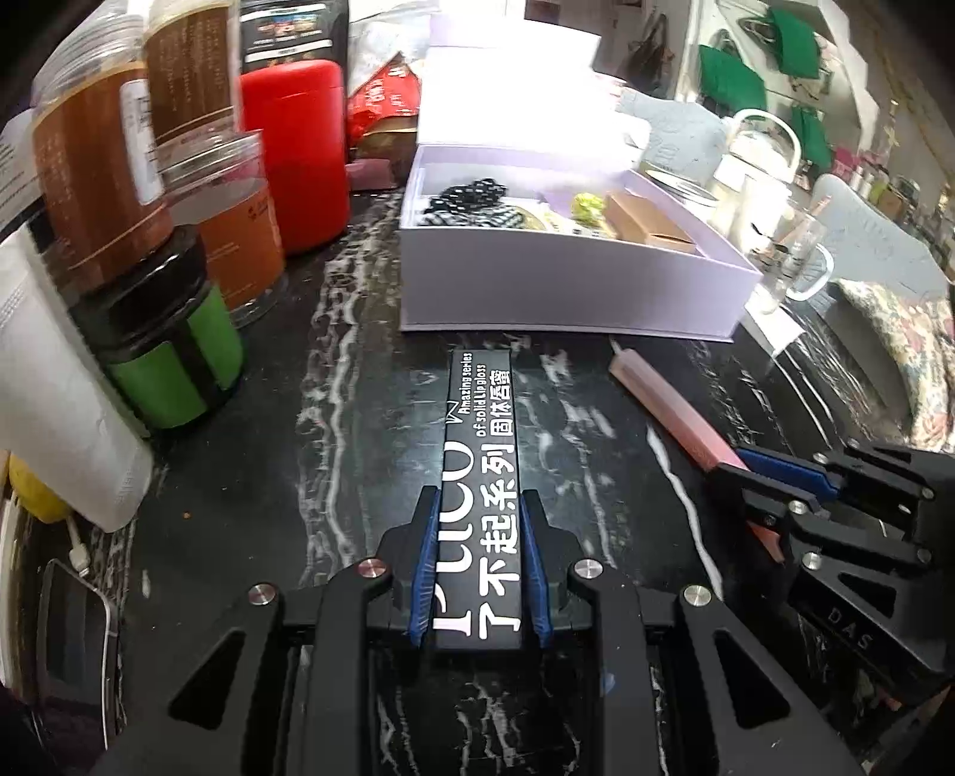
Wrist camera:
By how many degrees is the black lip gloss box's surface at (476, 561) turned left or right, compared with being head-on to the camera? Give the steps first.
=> Normal (right, down, forward): (0.01, -0.65, -0.76)
Result: 0°.
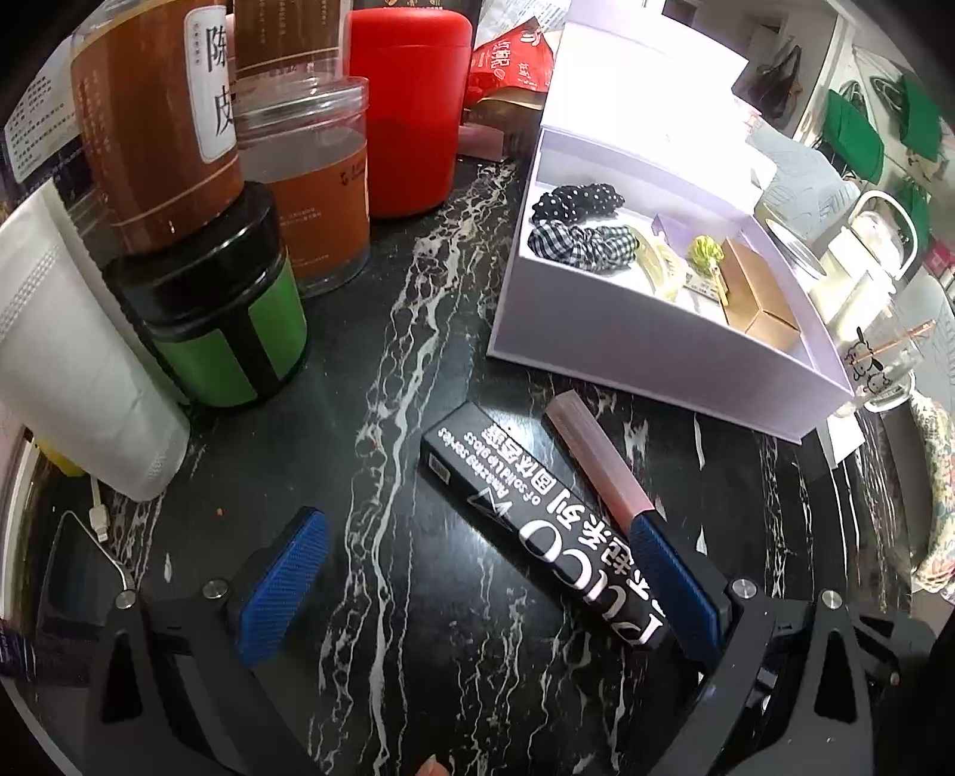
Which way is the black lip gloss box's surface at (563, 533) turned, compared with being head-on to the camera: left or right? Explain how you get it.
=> Normal (right, down, forward): (0.17, -0.55, -0.82)
Result: Right.
